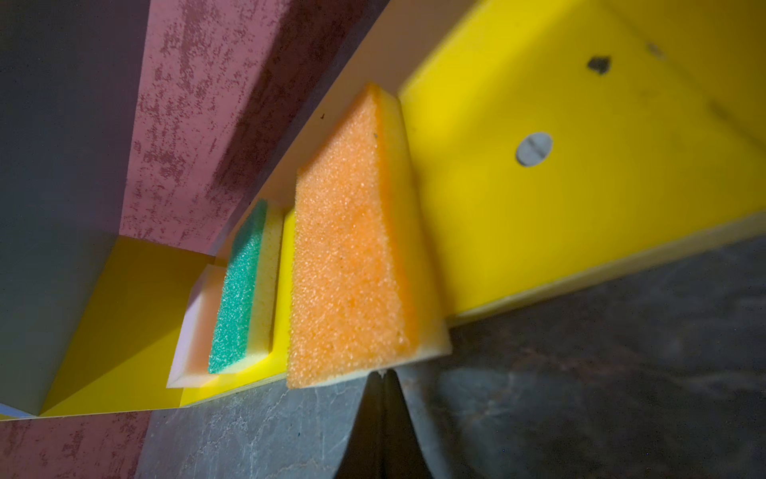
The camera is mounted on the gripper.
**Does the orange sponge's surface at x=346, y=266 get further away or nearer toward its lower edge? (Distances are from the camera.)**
nearer

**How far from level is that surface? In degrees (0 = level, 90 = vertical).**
3°

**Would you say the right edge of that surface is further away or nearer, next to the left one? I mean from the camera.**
nearer

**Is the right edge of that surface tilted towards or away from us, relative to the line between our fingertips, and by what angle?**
47° towards

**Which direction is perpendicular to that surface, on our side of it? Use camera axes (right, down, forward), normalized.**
x=-0.71, y=-0.25, z=-0.65

